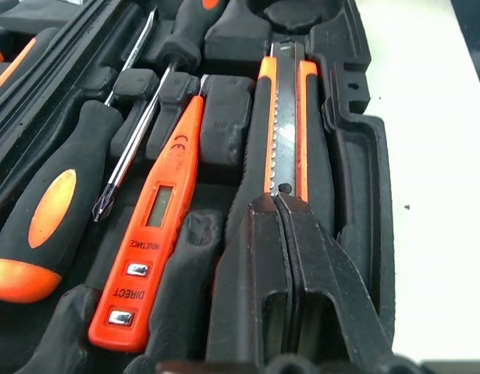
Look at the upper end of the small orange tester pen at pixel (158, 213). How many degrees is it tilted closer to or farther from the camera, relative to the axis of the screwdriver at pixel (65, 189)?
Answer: Closer to the camera by 2°.
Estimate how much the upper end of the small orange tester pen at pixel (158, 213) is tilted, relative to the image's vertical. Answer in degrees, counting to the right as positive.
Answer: 19
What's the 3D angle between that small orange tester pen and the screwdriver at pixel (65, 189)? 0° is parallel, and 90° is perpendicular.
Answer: 5°.
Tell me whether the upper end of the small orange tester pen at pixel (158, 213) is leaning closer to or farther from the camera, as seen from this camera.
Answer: Farther from the camera.
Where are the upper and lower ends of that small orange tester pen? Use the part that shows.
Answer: (201, 94) and (111, 350)
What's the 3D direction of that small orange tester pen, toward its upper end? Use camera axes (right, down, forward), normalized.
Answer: [0.17, -0.83, 0.54]
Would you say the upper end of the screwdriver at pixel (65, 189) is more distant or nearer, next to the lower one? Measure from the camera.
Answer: More distant.
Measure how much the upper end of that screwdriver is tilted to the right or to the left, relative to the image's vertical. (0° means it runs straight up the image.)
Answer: To the right by 26°.
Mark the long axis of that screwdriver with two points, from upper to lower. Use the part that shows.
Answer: (112, 91) and (11, 301)
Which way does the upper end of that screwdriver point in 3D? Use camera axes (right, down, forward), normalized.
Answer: [0.09, -0.83, 0.55]
